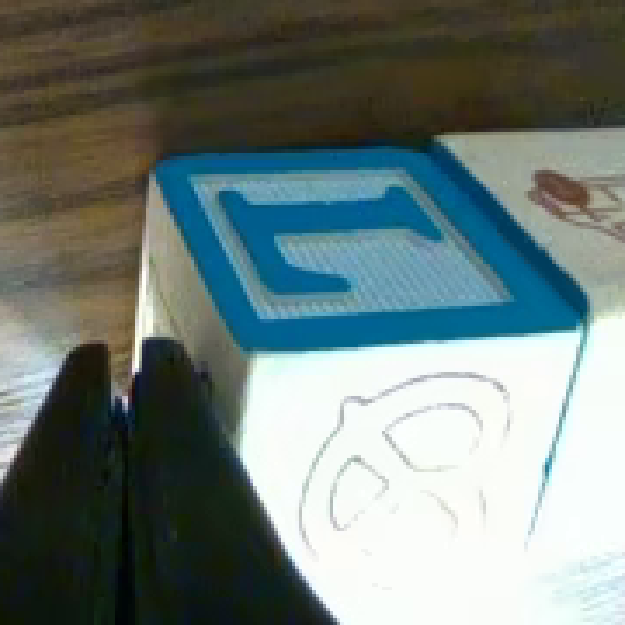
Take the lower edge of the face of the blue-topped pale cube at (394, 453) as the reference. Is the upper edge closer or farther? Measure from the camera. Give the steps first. Normal (right, down, forward): (0.35, 0.56, -0.76)
Result: Closer.
